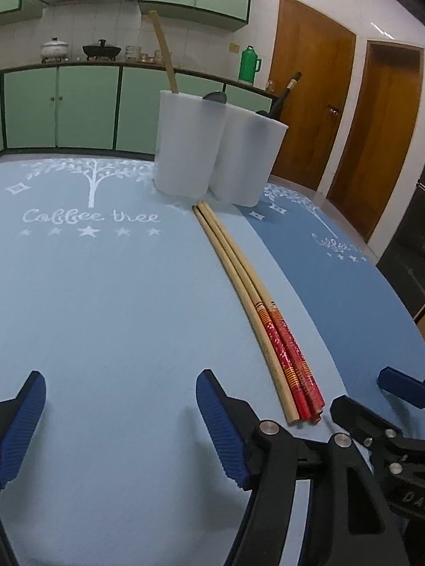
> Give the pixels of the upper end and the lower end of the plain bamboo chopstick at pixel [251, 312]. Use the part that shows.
[194, 206] and [294, 423]
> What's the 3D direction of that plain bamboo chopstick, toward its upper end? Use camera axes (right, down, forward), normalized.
x=-0.30, y=-0.69, z=0.66
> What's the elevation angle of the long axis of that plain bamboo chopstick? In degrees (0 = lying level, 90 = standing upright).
1°.
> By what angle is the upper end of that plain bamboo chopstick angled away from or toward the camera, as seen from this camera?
Away from the camera by 40°.
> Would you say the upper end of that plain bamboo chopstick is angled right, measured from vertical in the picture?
No.
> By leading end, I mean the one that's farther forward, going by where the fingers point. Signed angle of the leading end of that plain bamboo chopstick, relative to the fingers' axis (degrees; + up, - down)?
32
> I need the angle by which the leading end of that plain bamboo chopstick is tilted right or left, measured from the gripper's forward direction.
Left by 5°.
